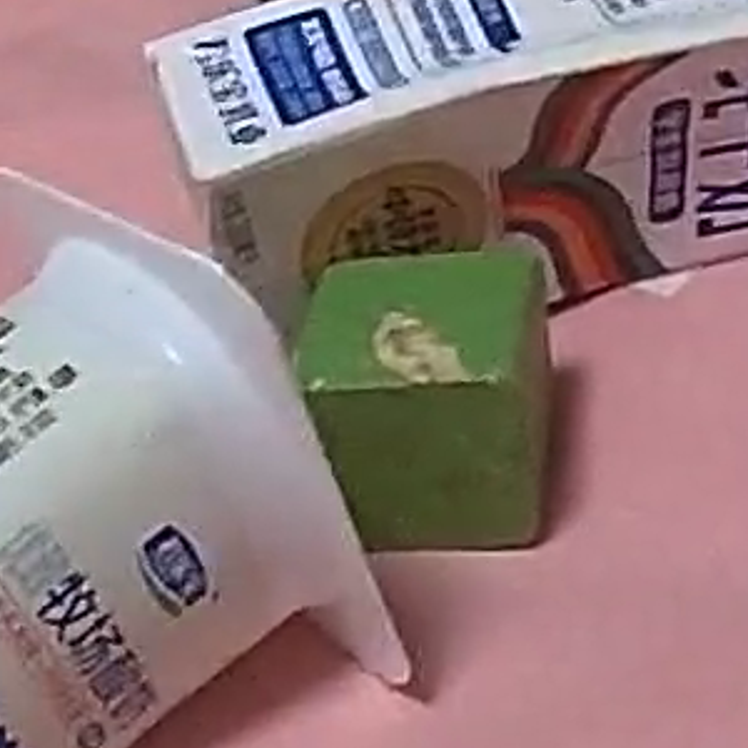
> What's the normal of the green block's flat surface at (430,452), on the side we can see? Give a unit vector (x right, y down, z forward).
x=-0.14, y=0.49, z=-0.86
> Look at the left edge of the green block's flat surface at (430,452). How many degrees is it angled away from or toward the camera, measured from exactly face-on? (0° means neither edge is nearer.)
8° away from the camera
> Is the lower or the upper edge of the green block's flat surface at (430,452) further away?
the lower edge
